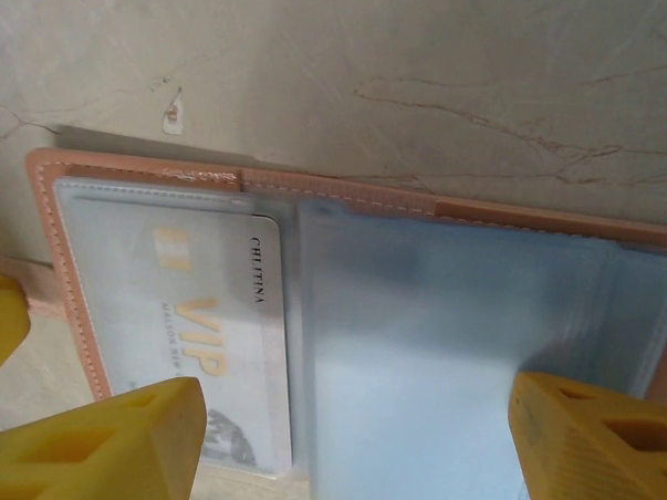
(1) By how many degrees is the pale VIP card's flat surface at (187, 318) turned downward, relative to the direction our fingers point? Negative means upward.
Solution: -2
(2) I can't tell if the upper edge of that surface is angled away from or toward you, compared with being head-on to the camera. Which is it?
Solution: Toward.
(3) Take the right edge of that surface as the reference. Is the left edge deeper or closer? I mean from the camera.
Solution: Deeper.
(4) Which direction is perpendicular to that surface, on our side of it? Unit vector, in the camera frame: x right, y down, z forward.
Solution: x=-0.30, y=0.42, z=-0.85
